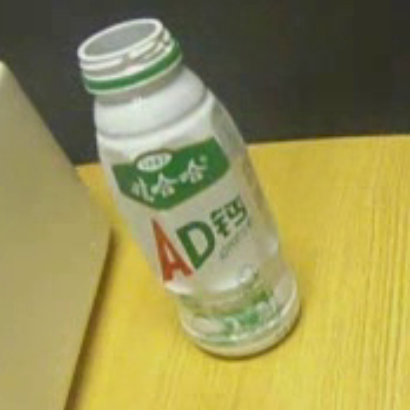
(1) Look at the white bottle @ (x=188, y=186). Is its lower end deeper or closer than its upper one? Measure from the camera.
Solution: Deeper
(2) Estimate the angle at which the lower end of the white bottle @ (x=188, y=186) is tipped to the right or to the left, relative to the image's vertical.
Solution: To the right by 24 deg
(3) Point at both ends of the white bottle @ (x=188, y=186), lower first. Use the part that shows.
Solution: (x=261, y=351) and (x=118, y=23)
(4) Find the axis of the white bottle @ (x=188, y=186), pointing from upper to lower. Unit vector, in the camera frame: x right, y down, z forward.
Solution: [0.31, 0.81, 0.49]
